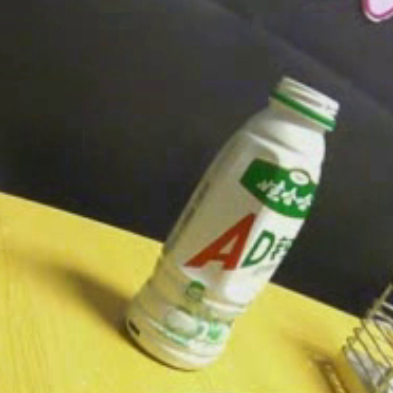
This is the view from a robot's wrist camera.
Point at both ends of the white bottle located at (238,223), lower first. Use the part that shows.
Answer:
(156,358) and (310,87)
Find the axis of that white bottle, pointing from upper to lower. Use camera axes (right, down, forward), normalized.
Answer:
[-0.45, 0.89, 0.11]
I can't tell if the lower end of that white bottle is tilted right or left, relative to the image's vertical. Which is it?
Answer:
Left
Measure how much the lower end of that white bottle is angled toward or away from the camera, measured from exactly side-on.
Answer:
Away by 7 deg
